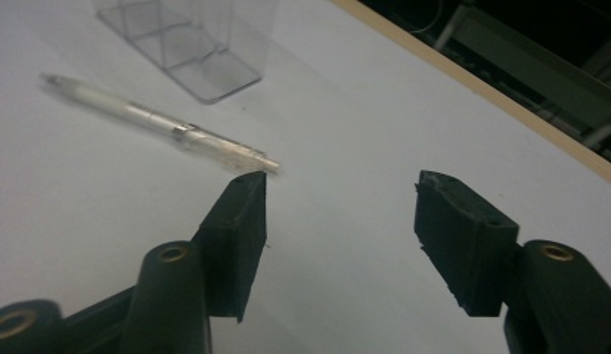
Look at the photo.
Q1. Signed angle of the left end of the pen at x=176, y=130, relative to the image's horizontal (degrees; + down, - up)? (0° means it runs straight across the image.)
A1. -22

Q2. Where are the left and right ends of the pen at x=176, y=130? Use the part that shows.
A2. x=40, y=75 and x=278, y=171

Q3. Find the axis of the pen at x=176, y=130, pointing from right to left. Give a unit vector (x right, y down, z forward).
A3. [-0.92, -0.38, -0.06]

